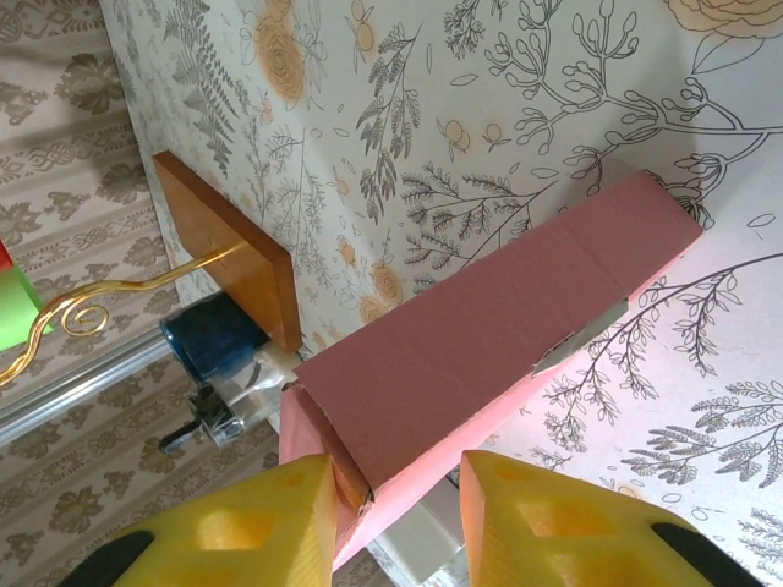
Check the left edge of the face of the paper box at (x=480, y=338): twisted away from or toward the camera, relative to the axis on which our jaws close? Toward
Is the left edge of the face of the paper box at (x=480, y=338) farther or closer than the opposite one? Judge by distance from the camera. Closer
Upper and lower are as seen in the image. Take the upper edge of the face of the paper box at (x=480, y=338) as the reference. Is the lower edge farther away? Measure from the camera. No
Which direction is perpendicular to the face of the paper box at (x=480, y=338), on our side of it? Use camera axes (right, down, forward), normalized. x=0.25, y=-0.50, z=-0.83
